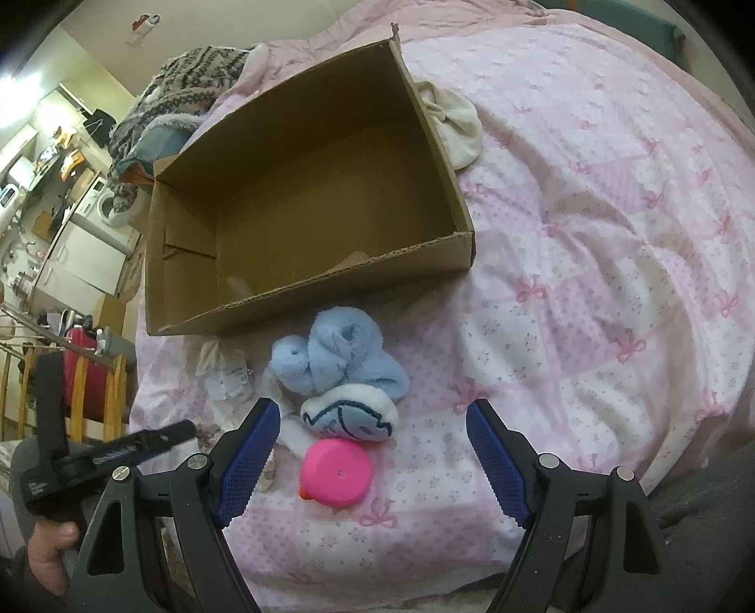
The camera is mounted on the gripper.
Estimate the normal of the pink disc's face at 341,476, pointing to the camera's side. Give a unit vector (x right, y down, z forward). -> (0.44, -0.47, -0.77)
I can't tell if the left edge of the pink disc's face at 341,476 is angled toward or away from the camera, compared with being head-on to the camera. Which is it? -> toward
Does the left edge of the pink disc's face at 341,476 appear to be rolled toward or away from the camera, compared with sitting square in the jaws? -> toward
